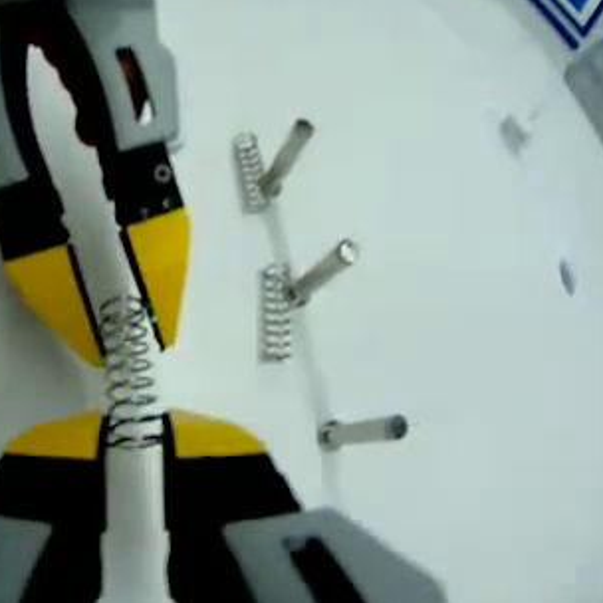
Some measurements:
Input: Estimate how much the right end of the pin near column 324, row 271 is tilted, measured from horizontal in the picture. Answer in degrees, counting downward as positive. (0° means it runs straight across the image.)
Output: -40
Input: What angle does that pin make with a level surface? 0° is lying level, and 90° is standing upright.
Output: 89 degrees
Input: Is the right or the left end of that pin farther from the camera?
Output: the left end
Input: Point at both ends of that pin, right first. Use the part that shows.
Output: column 356, row 243 and column 290, row 298
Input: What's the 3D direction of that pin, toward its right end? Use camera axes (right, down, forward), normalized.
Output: (0.45, -0.33, -0.83)
